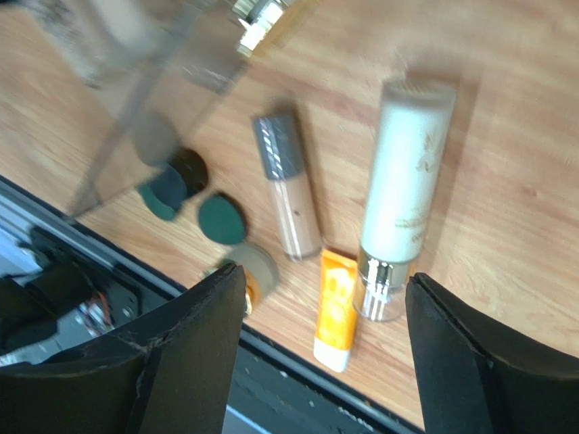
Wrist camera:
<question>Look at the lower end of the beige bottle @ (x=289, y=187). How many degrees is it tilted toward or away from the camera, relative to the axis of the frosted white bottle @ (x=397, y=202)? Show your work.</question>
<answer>Ends: lower (x=306, y=259); upper (x=273, y=114)
Axis, upper to lower (right, down, forward): (0.21, 0.91, 0.36)
Other ends: lower (x=375, y=320); upper (x=420, y=78)
Other axis, upper to lower: (-0.04, 0.87, 0.50)
Result: 9 degrees toward</answer>
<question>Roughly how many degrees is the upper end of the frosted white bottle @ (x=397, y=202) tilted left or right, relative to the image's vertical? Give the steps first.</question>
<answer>Ends: upper (x=420, y=78); lower (x=375, y=320)
Result: 11 degrees right</answer>
